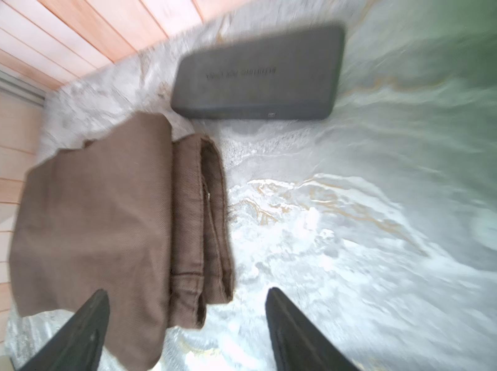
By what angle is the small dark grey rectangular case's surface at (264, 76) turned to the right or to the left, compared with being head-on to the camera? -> 18 degrees left
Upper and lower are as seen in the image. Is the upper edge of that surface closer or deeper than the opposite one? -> deeper
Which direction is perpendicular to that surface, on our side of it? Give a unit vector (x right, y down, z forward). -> x=-0.29, y=-0.12, z=-0.95
